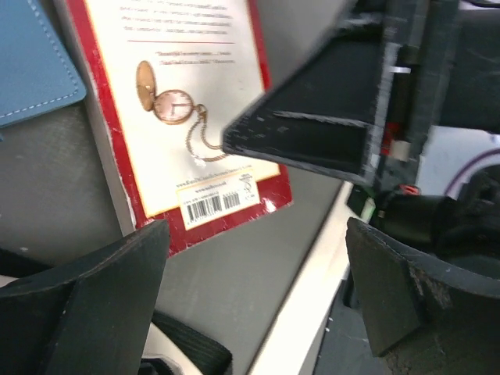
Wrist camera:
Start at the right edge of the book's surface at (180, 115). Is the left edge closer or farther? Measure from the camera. closer
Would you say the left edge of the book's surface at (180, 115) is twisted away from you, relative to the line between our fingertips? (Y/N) N
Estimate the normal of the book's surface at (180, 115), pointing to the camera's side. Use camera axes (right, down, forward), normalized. x=0.61, y=0.02, z=-0.79
